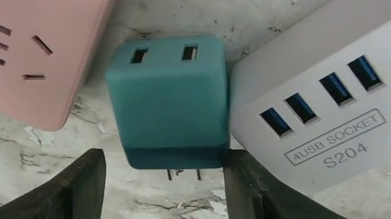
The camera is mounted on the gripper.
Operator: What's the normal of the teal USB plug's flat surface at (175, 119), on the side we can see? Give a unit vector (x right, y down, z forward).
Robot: [-0.10, 0.56, -0.82]
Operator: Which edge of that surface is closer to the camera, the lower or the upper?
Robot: the upper edge
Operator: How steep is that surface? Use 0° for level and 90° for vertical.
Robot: 3°
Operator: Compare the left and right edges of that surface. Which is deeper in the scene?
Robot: the left edge
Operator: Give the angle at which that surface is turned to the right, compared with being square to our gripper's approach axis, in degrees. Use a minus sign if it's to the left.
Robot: -8
